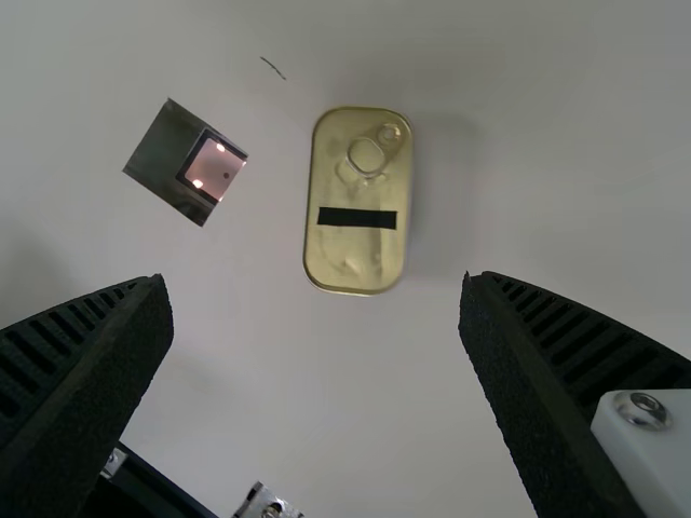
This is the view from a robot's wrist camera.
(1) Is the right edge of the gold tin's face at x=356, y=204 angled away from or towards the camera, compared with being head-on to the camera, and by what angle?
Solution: 4 degrees towards the camera
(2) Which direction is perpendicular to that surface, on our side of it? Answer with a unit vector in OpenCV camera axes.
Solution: [-0.10, 0.06, -0.99]
